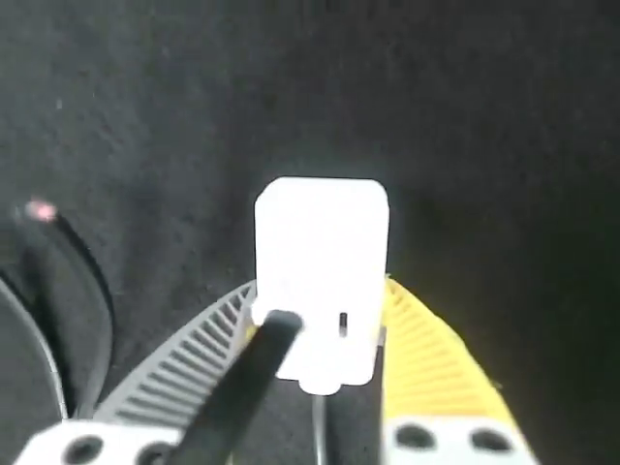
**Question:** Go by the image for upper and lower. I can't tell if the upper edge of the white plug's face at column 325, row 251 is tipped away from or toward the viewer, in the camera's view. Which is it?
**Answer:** toward

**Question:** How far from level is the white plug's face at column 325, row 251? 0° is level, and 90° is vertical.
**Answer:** 5 deg

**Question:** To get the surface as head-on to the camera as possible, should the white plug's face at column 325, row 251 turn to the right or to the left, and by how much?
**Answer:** turn it 4 deg right

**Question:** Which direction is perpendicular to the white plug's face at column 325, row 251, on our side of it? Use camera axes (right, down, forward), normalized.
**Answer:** [-0.09, 0.35, -0.93]

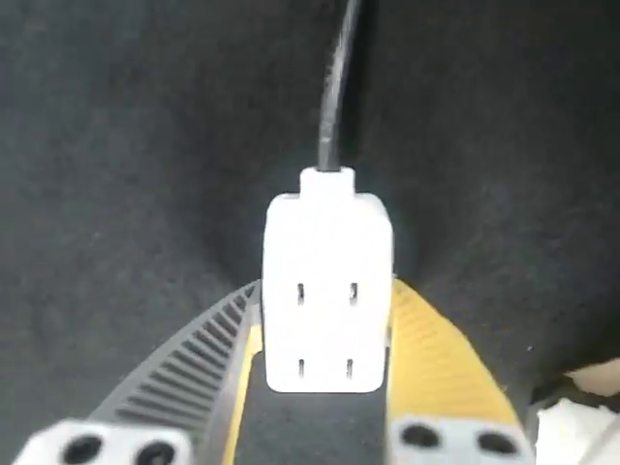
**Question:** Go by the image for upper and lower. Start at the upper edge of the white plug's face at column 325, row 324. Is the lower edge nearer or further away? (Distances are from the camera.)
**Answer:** further away

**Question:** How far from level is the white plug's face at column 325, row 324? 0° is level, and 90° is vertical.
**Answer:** 4 deg

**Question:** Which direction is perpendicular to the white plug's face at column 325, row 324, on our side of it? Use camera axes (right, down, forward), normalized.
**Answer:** [0.03, 0.38, -0.93]

